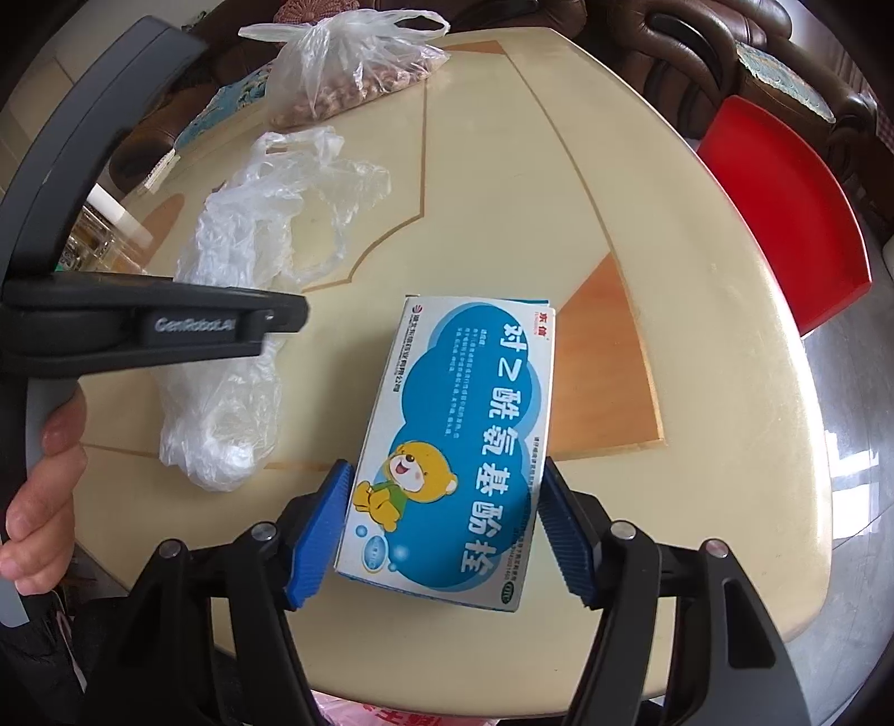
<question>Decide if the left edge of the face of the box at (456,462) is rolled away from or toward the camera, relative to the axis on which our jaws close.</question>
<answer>away</answer>
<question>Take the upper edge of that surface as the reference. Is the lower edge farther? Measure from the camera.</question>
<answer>no</answer>
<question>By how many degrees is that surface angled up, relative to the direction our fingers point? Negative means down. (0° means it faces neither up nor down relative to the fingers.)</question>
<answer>39</answer>
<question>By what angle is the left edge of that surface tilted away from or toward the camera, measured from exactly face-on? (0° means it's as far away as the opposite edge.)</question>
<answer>6 degrees away</answer>
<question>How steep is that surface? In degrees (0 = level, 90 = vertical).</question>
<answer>5 degrees</answer>
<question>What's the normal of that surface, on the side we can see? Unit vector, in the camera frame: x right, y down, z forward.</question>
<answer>[-0.13, -0.44, -0.89]</answer>
